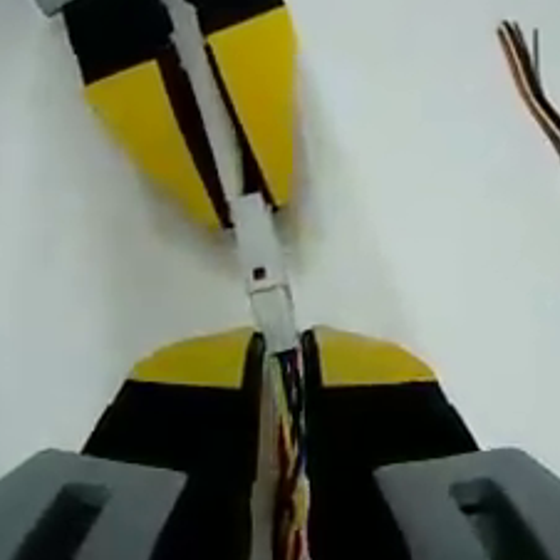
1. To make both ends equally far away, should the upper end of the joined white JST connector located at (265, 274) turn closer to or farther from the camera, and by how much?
Turn it closer to the camera by 5 degrees.
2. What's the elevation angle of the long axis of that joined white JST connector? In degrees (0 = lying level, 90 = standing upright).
17 degrees.
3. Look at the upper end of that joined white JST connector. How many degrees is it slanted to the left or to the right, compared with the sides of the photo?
Left by 13 degrees.
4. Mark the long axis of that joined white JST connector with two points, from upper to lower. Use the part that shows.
(246, 195) and (283, 352)
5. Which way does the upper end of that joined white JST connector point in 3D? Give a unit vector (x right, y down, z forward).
(-0.23, -0.97, 0.06)
